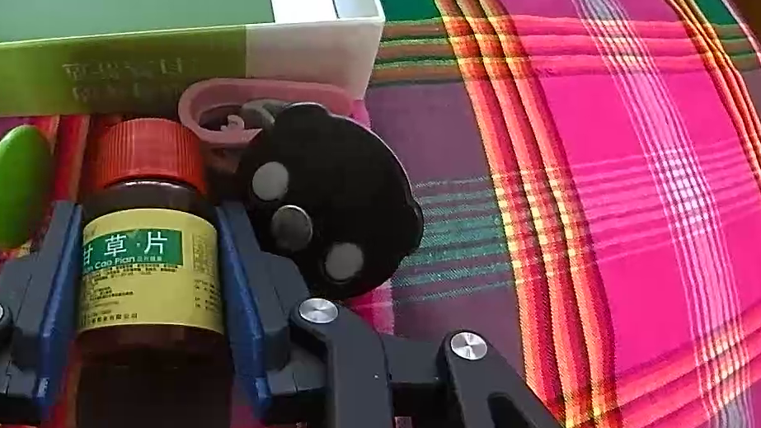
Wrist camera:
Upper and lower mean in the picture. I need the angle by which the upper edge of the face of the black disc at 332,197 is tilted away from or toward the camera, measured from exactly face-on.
Toward by 11 degrees.
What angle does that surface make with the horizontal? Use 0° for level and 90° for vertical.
41 degrees.
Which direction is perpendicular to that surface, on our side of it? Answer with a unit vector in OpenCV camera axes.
[0.00, 0.23, -0.97]
